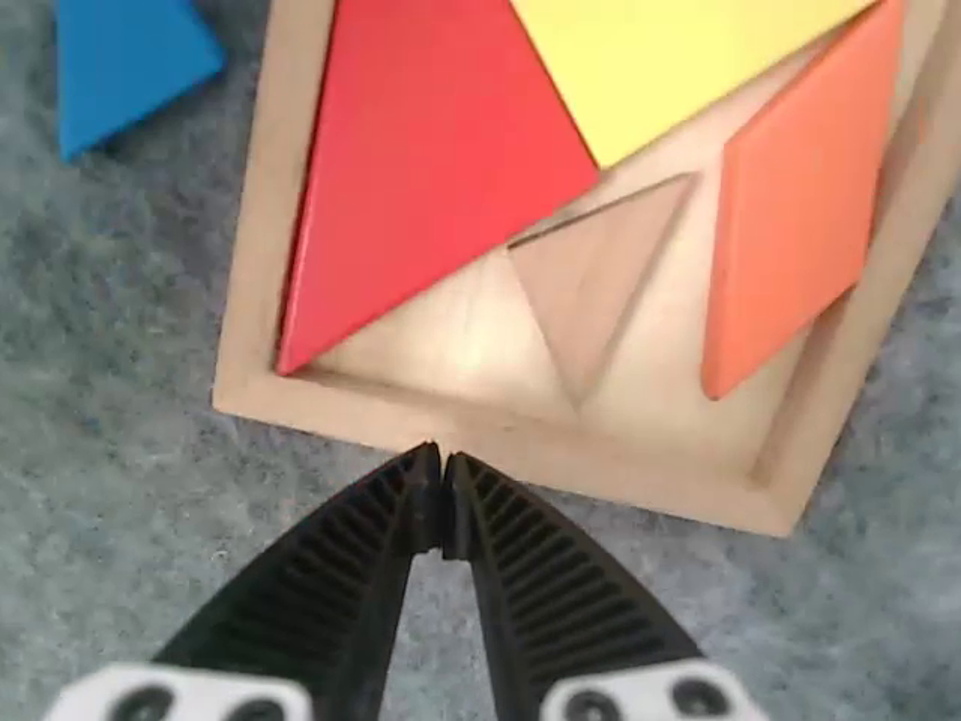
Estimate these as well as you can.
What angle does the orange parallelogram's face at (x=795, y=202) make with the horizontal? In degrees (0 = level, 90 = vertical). 3°
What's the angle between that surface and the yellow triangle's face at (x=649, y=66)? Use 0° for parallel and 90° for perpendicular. 2°
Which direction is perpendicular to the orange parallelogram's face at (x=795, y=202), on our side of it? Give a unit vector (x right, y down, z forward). (0.05, 0.29, -0.96)
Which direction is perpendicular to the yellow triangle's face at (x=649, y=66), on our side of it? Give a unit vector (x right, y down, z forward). (0.02, 0.30, -0.95)
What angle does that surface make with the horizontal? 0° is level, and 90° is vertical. 2°
